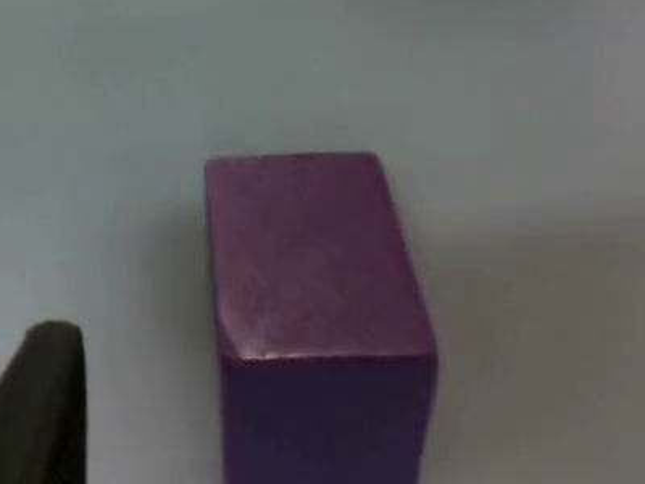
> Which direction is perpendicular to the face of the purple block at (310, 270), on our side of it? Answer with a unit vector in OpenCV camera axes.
[0.07, -0.70, -0.71]
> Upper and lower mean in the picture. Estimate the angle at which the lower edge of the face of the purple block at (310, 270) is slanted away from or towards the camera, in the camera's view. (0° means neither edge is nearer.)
43° towards
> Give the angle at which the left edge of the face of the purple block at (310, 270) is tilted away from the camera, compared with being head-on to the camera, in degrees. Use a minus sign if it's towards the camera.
-5
